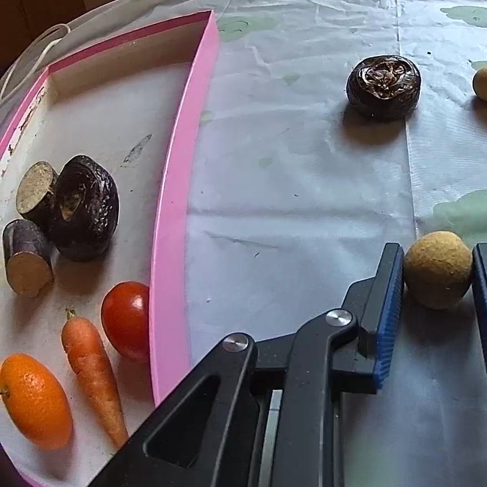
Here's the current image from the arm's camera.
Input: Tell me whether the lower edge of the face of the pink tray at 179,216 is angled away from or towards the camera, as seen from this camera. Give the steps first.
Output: Normal (right, down, forward): x=0.98, y=-0.15, z=-0.15
Result: towards
